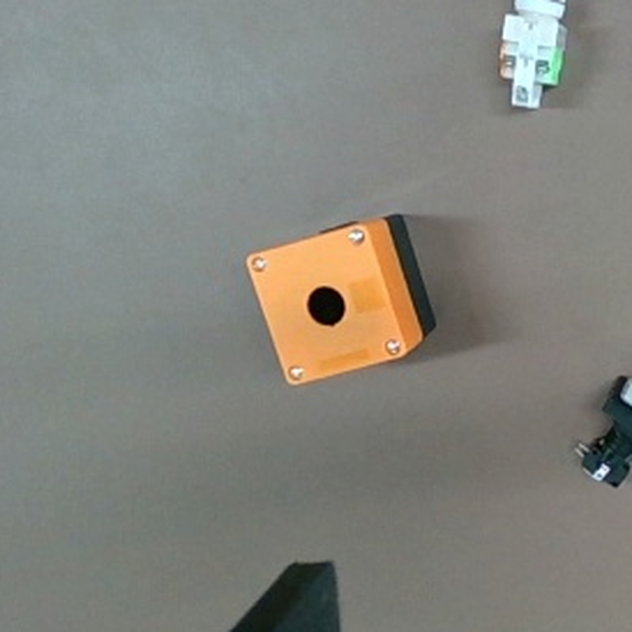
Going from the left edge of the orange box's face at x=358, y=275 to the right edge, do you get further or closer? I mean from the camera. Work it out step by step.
Normal (right, down, forward): [-0.37, 0.21, -0.91]
Result: closer
